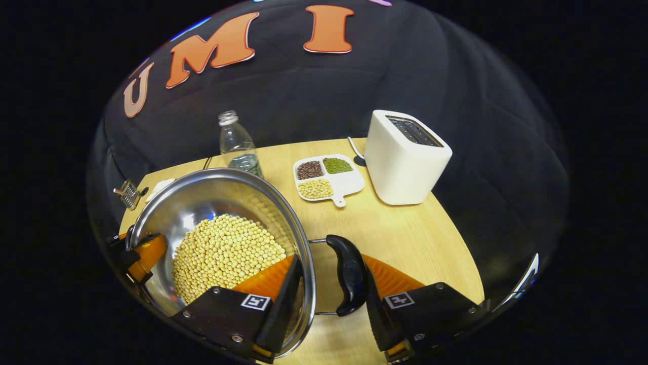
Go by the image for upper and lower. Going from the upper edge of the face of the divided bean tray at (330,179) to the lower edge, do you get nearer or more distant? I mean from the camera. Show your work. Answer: Normal (right, down, forward): [-0.02, -0.73, -0.68]
Result: nearer
